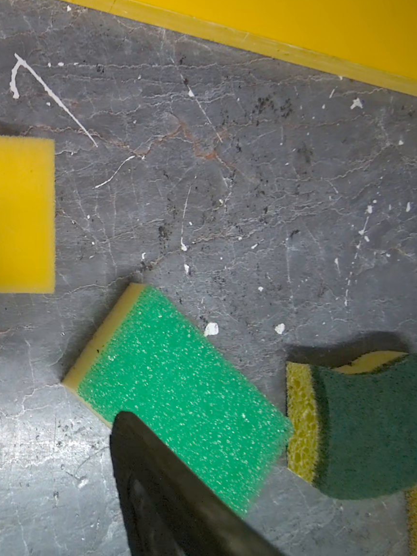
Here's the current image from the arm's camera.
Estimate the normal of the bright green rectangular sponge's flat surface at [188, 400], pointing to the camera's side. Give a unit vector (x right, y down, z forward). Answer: [0.70, -0.01, -0.72]
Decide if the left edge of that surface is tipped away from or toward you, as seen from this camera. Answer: toward
